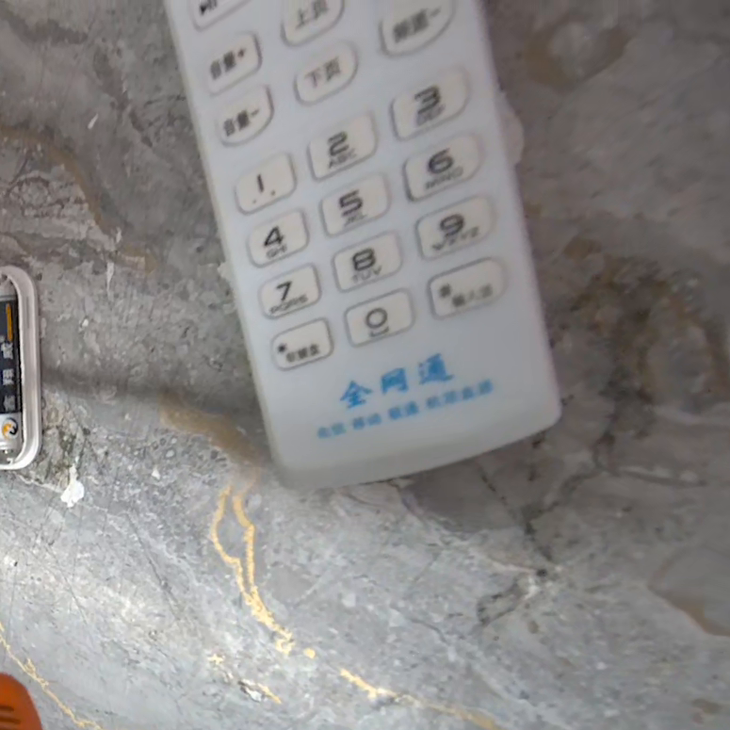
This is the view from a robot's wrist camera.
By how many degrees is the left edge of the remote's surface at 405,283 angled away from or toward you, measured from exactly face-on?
Toward by 4°
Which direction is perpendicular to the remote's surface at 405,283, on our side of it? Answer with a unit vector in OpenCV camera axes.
x=0.03, y=0.00, z=-1.00
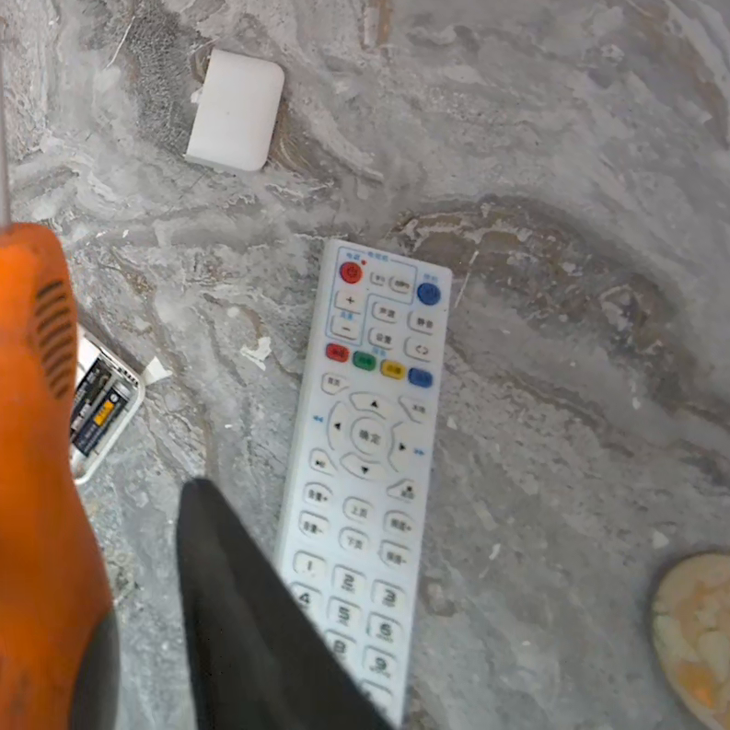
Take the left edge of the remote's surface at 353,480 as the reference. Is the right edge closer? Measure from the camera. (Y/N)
N
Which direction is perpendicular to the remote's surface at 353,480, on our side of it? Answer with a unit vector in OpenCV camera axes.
x=0.33, y=-0.06, z=-0.94
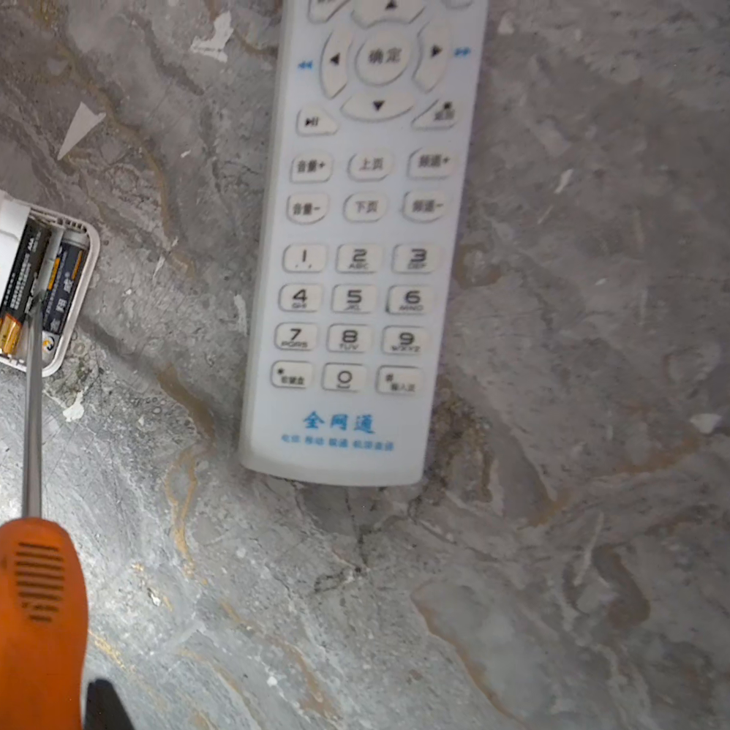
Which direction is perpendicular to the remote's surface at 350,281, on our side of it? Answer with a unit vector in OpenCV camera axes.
x=0.36, y=-0.01, z=-0.93
